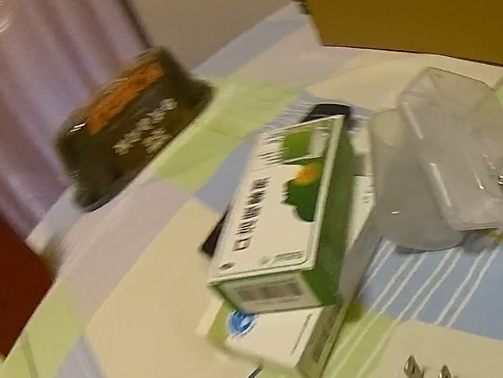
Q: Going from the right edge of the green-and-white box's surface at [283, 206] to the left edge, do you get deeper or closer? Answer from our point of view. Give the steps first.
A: Normal (right, down, forward): x=-0.43, y=-0.71, z=-0.56
Result: deeper
